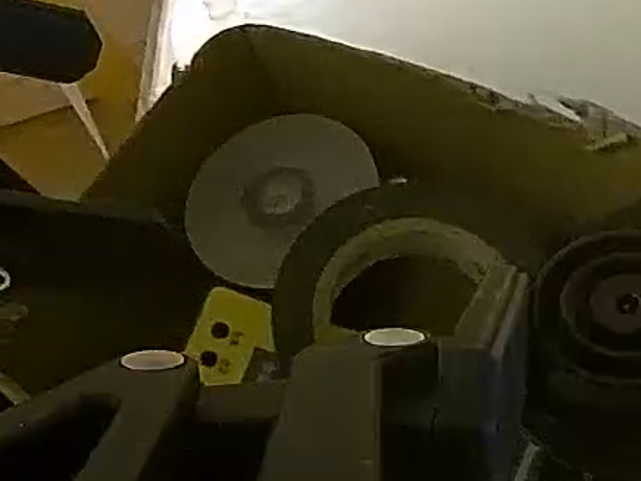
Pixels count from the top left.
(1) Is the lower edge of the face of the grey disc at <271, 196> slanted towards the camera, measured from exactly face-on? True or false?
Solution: True
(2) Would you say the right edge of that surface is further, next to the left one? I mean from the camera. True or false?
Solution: False
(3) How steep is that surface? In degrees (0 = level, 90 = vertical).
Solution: 3°
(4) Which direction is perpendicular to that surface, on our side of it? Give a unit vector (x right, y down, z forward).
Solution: x=-0.32, y=-0.52, z=-0.79
